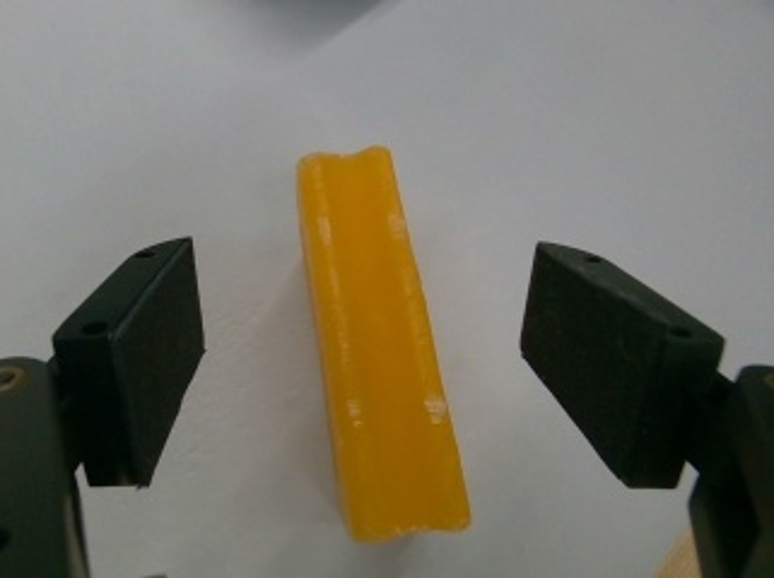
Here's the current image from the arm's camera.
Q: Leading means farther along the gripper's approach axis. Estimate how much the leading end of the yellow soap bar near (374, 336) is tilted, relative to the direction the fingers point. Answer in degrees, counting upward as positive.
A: 53
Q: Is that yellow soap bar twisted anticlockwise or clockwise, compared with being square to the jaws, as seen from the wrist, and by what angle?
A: anticlockwise by 10 degrees
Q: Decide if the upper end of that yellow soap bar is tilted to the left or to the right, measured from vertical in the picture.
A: left
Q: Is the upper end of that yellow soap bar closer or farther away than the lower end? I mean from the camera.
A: farther away
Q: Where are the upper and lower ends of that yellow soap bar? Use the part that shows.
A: (342, 149) and (409, 537)
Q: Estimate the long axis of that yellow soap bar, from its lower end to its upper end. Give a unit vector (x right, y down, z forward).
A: [-0.17, -0.94, 0.31]
